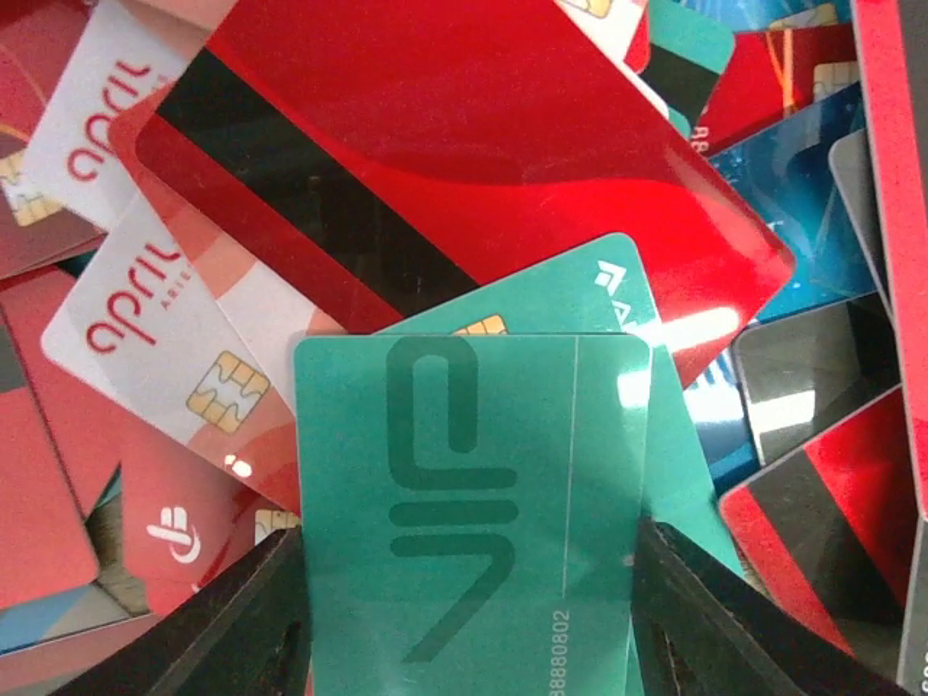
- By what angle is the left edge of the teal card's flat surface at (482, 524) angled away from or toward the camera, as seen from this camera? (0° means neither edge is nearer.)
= toward the camera by 2 degrees
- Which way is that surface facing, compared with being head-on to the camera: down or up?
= down
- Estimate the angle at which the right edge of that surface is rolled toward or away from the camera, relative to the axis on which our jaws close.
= away from the camera by 1 degree
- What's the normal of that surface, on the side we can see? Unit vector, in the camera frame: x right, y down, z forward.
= (0.00, 0.18, -0.98)
